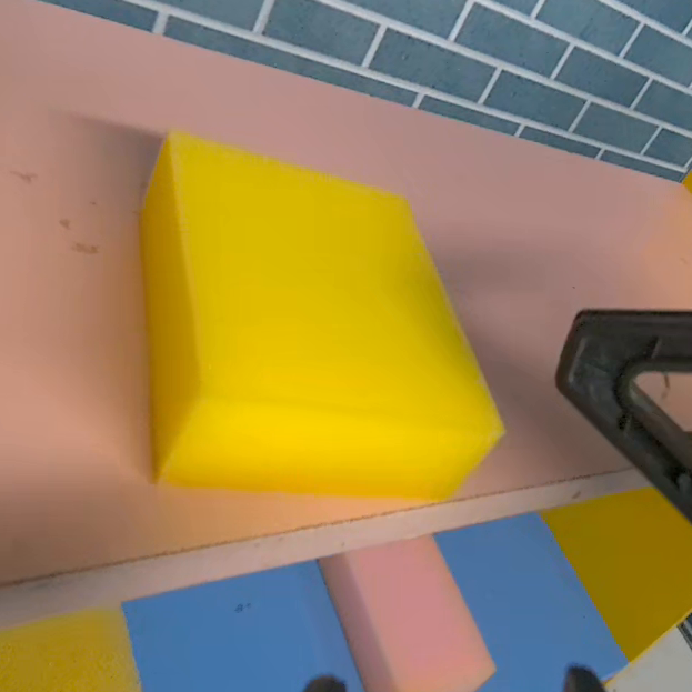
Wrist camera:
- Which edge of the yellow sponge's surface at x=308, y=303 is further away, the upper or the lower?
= Upper.
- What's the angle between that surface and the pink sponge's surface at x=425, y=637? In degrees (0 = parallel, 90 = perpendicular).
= 5°.
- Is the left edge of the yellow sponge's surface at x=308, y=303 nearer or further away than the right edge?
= Nearer.
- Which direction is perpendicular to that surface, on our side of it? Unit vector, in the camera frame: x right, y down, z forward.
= [0.44, -0.64, -0.64]
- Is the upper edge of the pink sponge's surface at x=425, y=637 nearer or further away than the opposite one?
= Further away.
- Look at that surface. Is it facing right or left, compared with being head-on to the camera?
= Right.
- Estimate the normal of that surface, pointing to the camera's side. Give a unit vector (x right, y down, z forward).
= [0.43, -0.69, -0.58]
